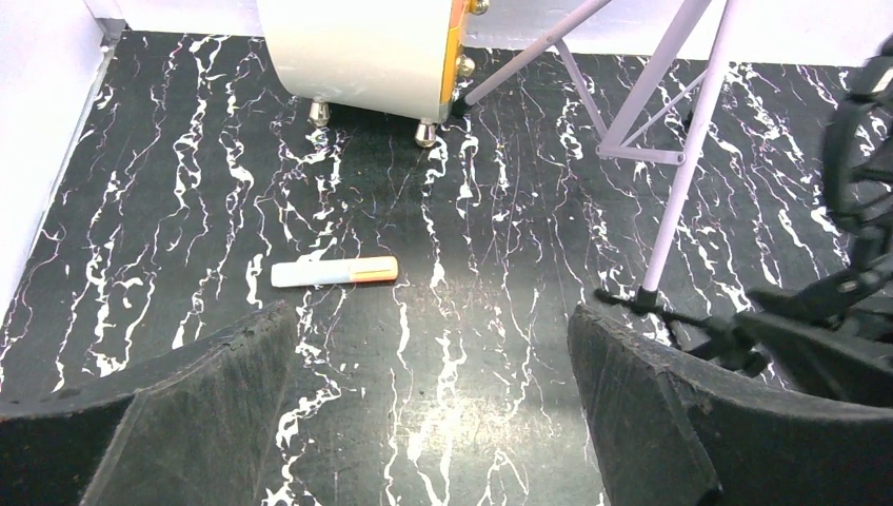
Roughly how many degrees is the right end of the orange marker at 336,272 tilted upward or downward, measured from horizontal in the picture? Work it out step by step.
Ends: right 398,268; left 270,276
Result: Upward by 3°.
